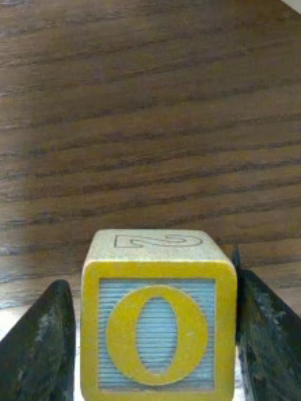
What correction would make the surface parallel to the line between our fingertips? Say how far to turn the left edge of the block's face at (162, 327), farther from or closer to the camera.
Turn it 1 deg farther from the camera.

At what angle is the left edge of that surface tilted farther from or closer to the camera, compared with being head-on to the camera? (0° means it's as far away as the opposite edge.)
3 deg closer.

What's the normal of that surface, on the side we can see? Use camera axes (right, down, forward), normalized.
[0.03, 0.02, -1.00]

